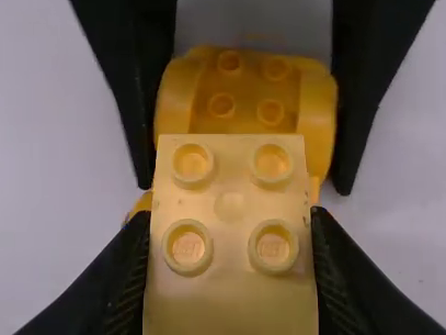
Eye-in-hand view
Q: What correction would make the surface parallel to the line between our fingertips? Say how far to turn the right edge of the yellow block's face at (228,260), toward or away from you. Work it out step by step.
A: Normal (right, down, forward): x=-0.04, y=-0.26, z=-0.97
Line between the fingertips: x=1.00, y=-0.01, z=-0.02
Result: Turn it away from me by 1 deg
